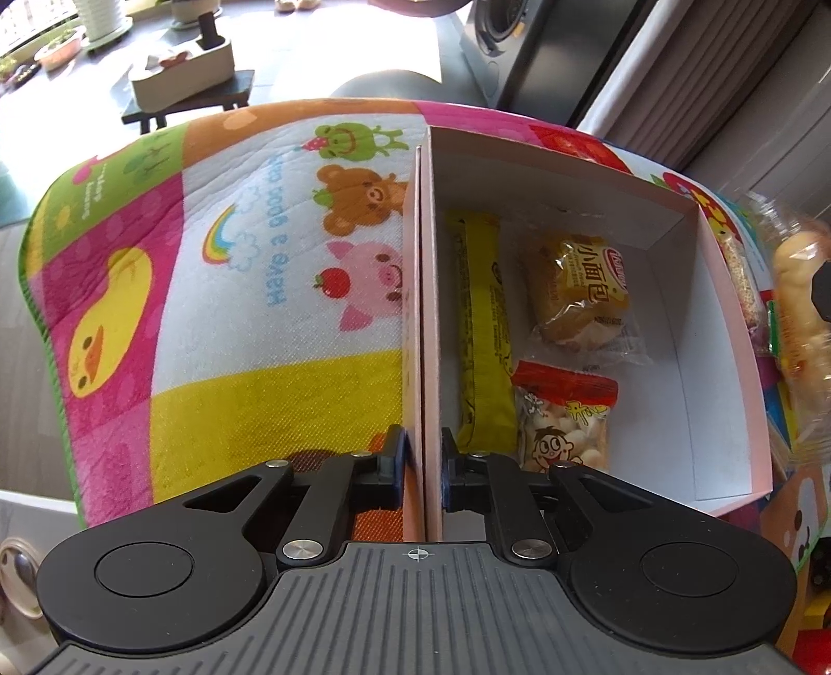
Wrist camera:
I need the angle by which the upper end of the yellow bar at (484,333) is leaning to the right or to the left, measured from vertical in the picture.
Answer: Left by 4 degrees
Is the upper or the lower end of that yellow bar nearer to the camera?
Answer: Lower
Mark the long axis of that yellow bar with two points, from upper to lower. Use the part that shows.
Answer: (474,211) and (489,455)
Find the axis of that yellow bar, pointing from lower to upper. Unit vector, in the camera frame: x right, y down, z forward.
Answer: (0.00, -0.94, 0.35)
